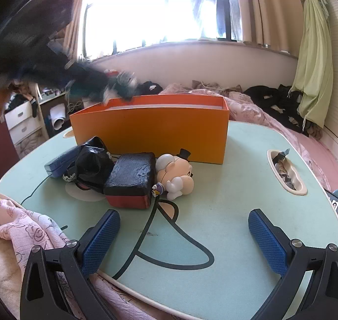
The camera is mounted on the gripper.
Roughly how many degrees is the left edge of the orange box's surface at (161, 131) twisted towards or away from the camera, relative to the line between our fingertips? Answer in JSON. {"direction": "away", "degrees": 11}
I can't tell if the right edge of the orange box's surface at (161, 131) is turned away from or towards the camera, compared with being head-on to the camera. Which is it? towards
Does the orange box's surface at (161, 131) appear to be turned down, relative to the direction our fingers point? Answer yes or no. yes
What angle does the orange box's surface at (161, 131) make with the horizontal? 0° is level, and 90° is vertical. 88°
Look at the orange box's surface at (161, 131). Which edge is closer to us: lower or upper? the upper edge
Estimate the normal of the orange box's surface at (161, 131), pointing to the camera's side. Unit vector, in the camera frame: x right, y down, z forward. x=-0.26, y=0.55, z=-0.79
